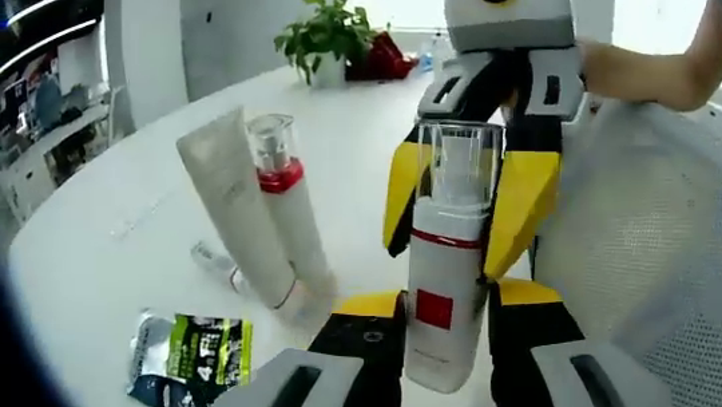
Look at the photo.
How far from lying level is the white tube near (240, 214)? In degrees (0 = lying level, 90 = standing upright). 87 degrees.
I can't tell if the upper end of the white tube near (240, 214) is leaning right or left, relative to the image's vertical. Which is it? Left.
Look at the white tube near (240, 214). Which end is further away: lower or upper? Lower.
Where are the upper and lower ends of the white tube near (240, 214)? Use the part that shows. (207, 119) and (288, 303)
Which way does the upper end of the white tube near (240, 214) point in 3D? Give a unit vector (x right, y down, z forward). [-0.15, -0.80, -0.58]
